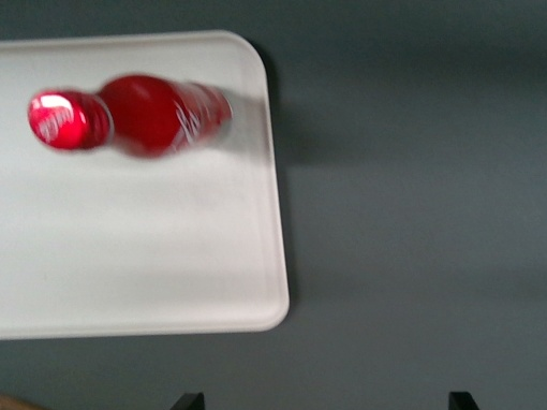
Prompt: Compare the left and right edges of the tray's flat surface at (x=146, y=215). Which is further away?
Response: Left

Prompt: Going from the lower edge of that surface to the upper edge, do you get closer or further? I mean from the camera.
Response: Closer

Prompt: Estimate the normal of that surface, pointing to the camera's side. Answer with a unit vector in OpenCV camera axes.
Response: [-0.18, 0.21, -0.96]

